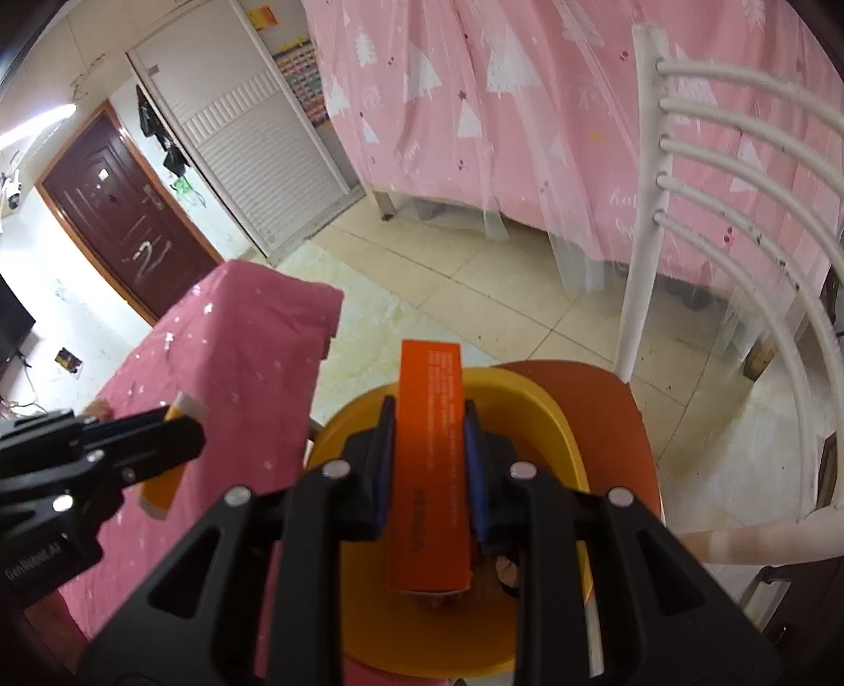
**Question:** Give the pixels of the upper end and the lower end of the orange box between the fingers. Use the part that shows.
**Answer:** (431,340) and (429,594)

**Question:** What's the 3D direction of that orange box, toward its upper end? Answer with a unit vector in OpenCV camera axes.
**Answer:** x=0.02, y=-0.76, z=0.65

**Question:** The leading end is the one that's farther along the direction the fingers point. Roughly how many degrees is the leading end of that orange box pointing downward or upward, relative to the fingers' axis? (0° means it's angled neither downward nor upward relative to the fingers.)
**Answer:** Up by 33 deg

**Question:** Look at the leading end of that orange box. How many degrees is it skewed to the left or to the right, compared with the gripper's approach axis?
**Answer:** Right by 1 deg

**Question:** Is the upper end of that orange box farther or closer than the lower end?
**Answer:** Farther

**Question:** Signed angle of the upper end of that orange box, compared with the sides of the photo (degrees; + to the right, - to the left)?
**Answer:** 0

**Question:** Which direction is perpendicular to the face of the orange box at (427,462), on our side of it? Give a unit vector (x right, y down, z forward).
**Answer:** x=0.09, y=-0.64, z=-0.76

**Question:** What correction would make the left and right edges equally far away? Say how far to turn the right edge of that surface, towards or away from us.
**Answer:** Turn it towards us by 6 deg

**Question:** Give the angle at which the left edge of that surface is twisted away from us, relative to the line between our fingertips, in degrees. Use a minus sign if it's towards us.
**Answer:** -6

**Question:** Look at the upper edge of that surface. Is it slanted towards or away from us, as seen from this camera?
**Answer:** Away

